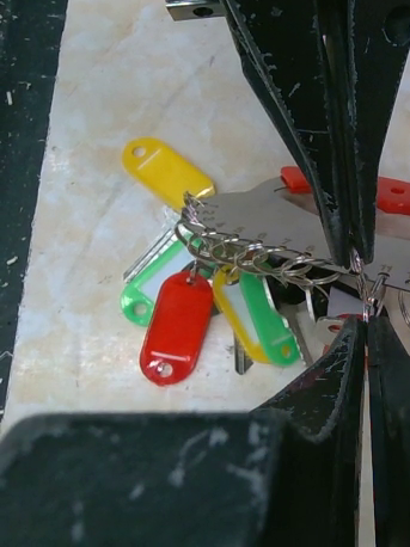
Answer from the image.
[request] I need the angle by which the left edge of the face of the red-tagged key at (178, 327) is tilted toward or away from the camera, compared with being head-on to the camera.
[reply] Away by 5°
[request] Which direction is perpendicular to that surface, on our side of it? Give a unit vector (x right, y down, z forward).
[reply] x=-0.03, y=-0.12, z=-0.99
